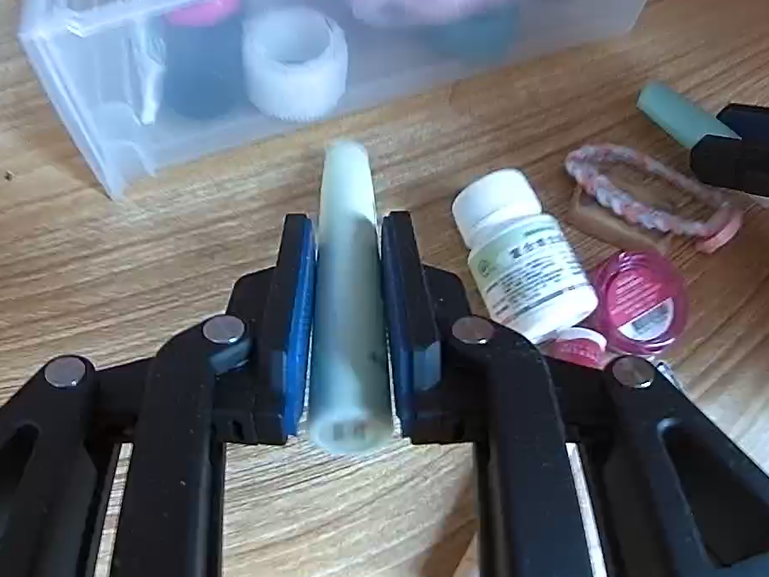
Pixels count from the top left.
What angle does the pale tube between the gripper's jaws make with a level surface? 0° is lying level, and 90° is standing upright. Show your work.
Ends: upper (348, 140); lower (351, 454)
Axis, lower to upper (right, down, forward): [-0.06, -0.70, 0.71]
Up: [0.08, -0.36, -0.93]
Result: 25°.
